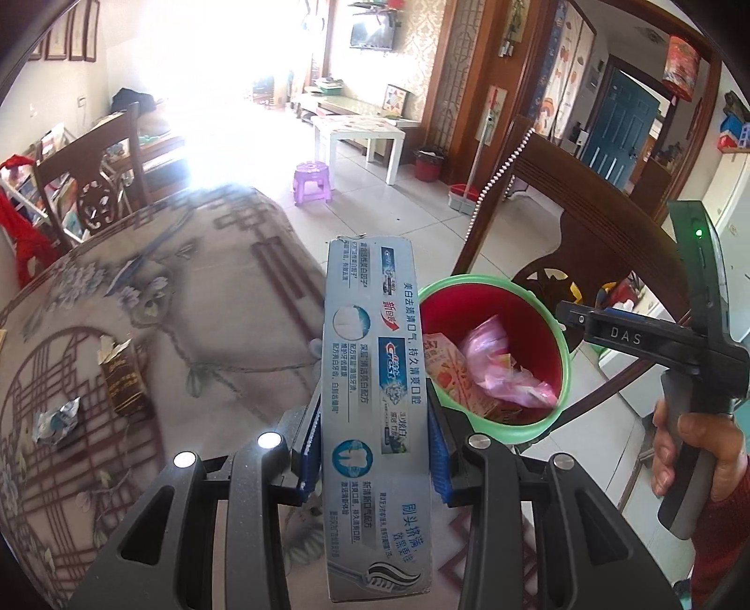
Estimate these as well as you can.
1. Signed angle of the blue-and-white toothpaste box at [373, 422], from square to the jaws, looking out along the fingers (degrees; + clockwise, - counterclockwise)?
-4
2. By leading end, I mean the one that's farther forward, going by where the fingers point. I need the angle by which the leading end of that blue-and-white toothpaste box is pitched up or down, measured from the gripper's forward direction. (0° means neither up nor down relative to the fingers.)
53° up
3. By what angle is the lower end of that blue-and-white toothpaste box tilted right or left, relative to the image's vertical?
3° right
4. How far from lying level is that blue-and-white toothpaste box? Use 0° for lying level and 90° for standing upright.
15°
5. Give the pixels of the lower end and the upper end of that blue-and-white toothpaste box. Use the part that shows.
[384, 601] and [364, 237]
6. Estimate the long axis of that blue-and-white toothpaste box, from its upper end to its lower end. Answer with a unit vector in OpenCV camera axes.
x=0.05, y=0.91, z=-0.41
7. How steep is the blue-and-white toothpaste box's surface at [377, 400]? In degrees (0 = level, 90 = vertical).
16°
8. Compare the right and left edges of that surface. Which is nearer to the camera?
Left
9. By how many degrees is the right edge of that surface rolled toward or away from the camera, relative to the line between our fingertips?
8° away
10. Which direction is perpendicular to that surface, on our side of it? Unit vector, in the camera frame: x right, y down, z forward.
x=0.15, y=-0.40, z=-0.90
